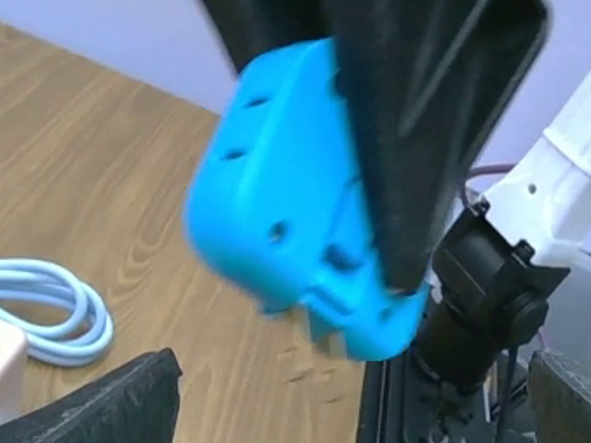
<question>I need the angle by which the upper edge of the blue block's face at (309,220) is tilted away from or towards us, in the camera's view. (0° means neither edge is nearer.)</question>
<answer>0 degrees</answer>
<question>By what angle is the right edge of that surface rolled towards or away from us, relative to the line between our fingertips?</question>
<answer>52 degrees away</answer>
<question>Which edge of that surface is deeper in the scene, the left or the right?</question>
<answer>right</answer>
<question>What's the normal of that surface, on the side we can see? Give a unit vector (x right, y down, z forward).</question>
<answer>[0.71, 0.01, -0.71]</answer>
